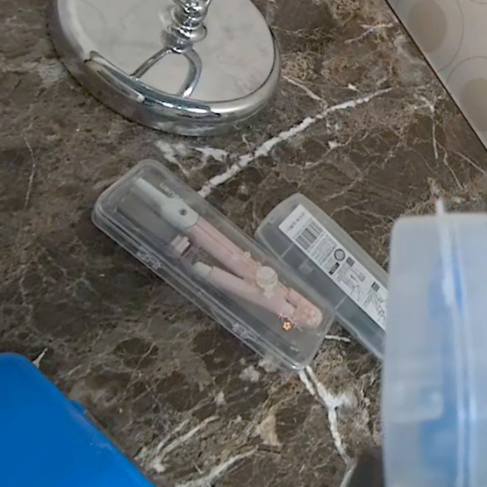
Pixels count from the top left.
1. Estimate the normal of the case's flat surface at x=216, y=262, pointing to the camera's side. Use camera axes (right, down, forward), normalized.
[0.36, -0.49, -0.79]
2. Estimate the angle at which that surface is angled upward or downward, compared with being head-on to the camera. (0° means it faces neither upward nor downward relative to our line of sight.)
30° upward.
